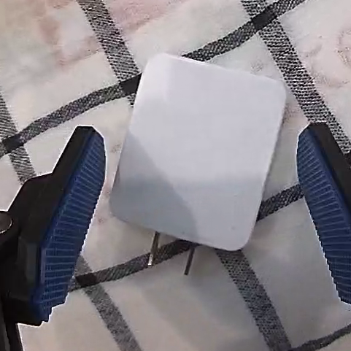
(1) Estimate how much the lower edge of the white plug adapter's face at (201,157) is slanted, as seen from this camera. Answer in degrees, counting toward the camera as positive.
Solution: -6
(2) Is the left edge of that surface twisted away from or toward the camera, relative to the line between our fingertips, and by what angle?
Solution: 4° away from the camera
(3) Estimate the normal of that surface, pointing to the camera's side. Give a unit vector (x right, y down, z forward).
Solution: [-0.12, 0.14, -0.98]
